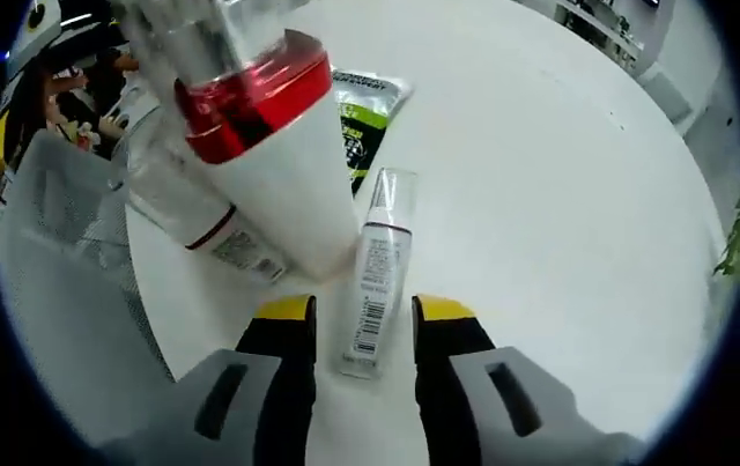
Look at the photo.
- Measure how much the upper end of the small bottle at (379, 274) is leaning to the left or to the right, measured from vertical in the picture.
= 11° to the right
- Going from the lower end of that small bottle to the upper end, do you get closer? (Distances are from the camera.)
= nope
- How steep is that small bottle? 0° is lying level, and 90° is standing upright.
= 2°
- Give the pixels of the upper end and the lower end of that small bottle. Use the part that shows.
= (398, 169) and (357, 376)
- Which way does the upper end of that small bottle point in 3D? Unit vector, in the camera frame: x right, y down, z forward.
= x=0.20, y=-0.90, z=0.38
